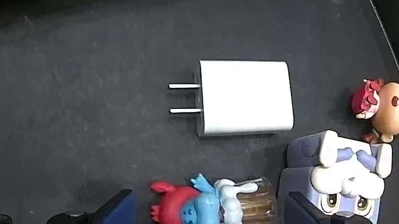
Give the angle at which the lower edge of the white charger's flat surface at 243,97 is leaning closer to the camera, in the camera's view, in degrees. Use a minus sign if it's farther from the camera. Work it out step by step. Normal (right, down, forward): x=0.19, y=-0.15, z=-0.97
Result: 12
